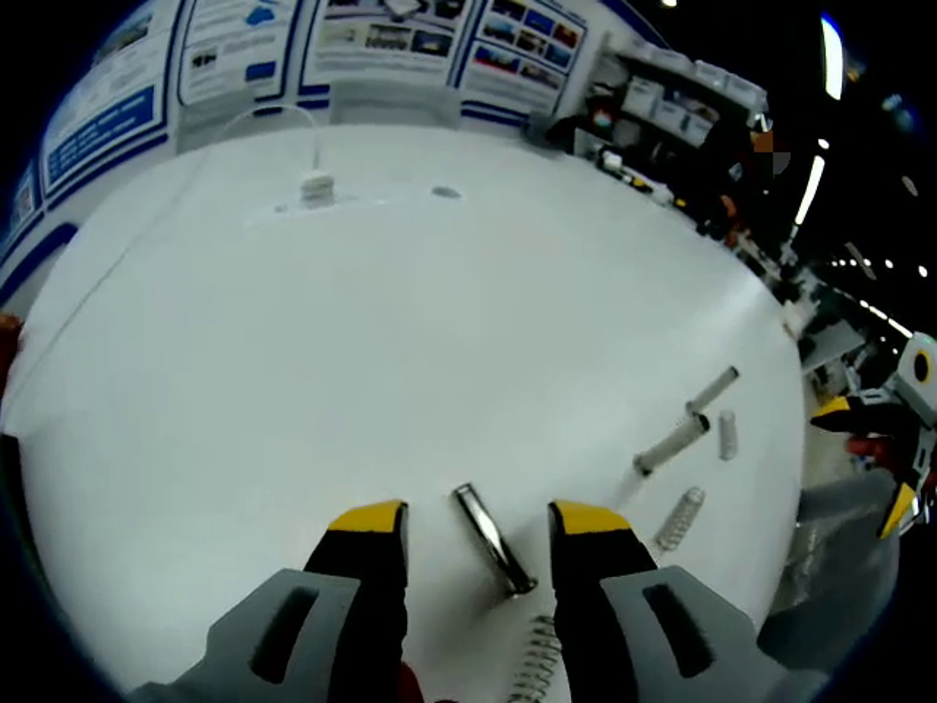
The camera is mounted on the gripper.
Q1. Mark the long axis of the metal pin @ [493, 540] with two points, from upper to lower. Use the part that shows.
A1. [462, 485] and [526, 594]

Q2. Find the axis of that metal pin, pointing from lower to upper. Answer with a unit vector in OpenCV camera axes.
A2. (-0.46, -0.70, 0.55)

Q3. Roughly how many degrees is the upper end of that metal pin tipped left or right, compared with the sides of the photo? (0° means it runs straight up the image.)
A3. left by 30°

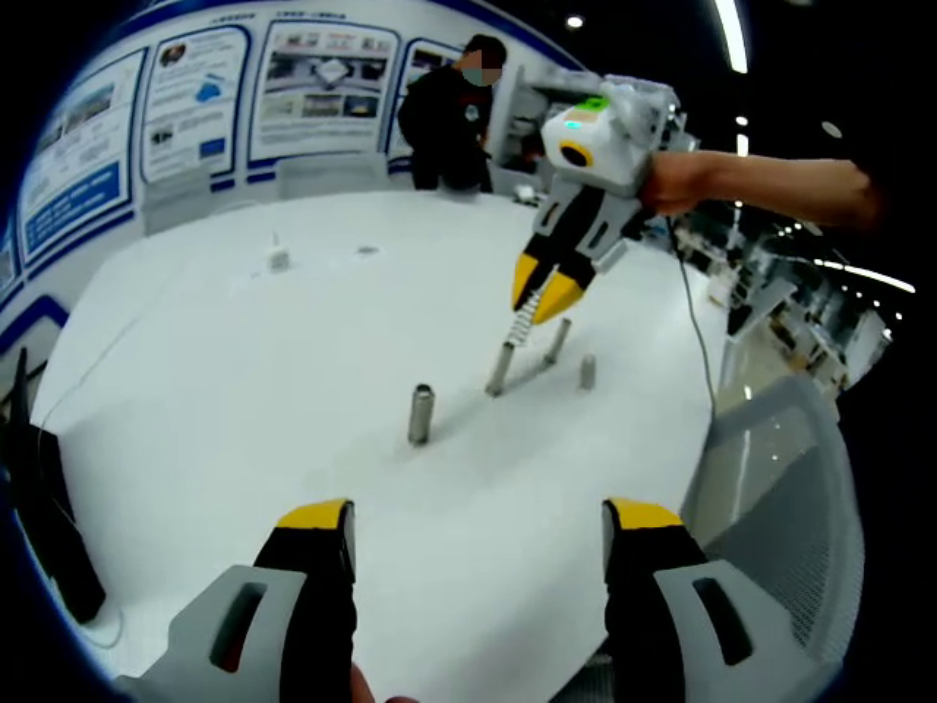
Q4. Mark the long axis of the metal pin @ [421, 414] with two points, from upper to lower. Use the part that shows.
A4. [425, 384] and [416, 444]

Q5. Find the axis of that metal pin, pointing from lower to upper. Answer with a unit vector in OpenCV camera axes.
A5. (0.20, -0.79, -0.57)

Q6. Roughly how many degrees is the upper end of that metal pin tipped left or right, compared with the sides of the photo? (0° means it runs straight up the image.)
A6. right by 8°

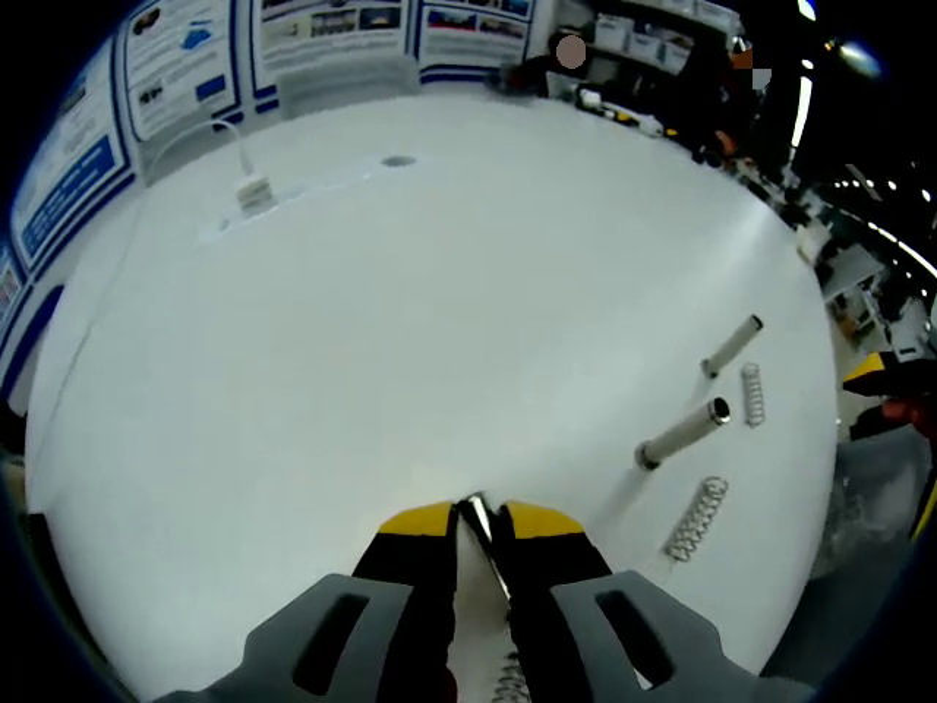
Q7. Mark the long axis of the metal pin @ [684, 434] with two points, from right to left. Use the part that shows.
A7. [728, 404] and [638, 461]

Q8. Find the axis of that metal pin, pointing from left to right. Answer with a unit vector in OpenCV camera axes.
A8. (0.10, -0.57, -0.81)

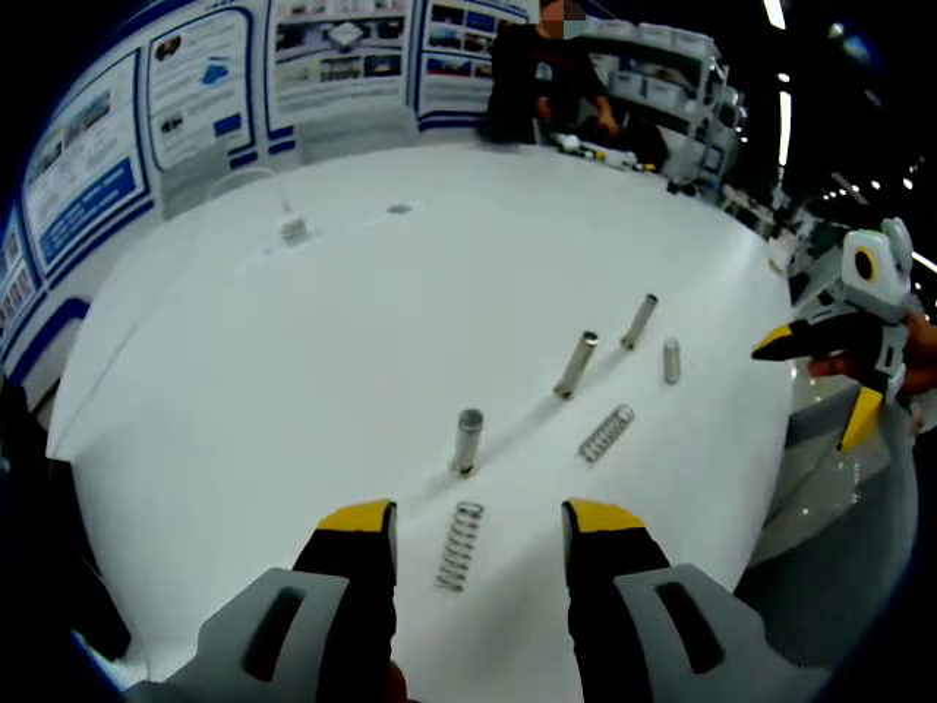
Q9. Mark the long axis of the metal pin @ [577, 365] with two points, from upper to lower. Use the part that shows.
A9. [593, 332] and [560, 397]

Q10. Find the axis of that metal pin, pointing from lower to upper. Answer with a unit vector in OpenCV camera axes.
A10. (0.08, -0.68, -0.73)

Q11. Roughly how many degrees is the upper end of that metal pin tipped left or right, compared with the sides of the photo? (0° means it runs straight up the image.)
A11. right by 26°

